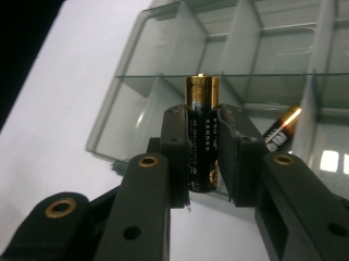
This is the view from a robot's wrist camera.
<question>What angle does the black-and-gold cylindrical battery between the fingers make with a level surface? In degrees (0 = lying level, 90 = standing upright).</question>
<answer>31°</answer>
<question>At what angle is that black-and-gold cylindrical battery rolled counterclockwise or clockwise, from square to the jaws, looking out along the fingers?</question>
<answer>counterclockwise by 3°</answer>
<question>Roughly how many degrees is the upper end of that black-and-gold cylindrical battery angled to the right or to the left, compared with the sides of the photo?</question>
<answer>to the left by 2°</answer>
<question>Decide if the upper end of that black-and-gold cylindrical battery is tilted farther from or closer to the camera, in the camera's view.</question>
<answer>closer to the camera</answer>
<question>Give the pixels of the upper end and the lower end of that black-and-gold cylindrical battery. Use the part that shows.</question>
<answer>(201, 74) and (206, 191)</answer>
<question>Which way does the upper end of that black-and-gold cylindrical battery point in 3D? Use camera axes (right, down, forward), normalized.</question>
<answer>x=-0.06, y=-0.97, z=-0.22</answer>
